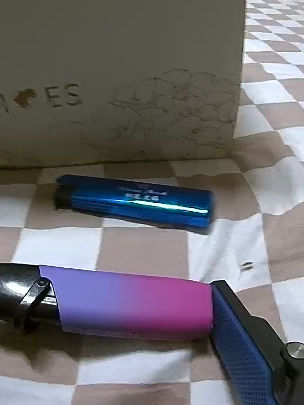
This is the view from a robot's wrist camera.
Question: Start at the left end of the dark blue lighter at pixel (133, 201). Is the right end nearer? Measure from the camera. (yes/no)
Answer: Yes

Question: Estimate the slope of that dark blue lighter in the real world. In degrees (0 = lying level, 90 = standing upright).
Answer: 1°

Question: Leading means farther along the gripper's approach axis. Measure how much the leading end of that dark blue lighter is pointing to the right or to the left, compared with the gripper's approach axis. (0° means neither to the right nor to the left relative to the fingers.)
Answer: To the left by 67°

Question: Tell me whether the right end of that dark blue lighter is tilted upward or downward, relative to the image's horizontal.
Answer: Downward

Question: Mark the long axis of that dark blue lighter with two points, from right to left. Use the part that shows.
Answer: (211, 212) and (54, 189)

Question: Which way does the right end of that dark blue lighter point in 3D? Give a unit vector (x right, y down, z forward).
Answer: (0.97, 0.14, -0.19)

